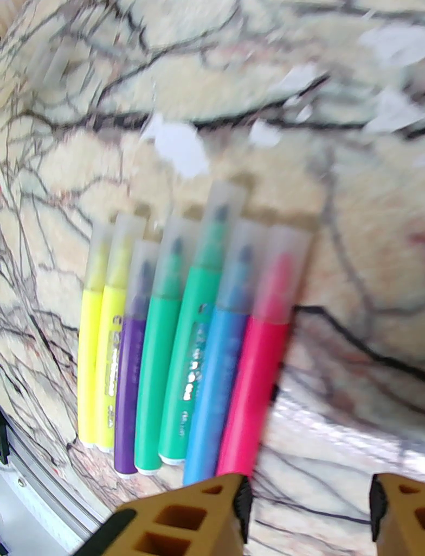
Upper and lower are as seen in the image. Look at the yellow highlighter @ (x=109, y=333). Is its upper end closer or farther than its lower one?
Closer.

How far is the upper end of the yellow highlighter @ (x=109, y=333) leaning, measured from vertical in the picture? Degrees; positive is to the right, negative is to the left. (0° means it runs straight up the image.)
6

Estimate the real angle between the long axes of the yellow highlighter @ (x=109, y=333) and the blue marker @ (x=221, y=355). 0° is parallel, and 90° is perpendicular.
2 degrees.

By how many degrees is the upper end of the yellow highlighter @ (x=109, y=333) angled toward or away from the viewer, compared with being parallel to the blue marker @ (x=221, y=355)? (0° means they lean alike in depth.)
1 degree away.

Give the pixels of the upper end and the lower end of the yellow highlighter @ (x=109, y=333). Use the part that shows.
(x=129, y=214) and (x=105, y=451)

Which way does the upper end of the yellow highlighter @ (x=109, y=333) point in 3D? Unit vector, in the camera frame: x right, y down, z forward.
[0.21, -0.97, -0.10]

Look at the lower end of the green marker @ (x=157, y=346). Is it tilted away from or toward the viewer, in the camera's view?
Away.

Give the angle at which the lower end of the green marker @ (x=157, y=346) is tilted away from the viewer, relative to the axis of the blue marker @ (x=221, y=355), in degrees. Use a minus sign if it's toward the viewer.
-2

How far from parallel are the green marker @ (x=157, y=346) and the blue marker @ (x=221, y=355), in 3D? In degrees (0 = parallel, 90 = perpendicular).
2 degrees.

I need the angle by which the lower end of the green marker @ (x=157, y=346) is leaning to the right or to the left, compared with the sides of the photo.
8 degrees left.

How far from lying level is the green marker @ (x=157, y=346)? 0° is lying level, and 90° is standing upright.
3 degrees.

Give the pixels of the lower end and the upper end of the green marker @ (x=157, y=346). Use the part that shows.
(x=145, y=474) and (x=183, y=217)

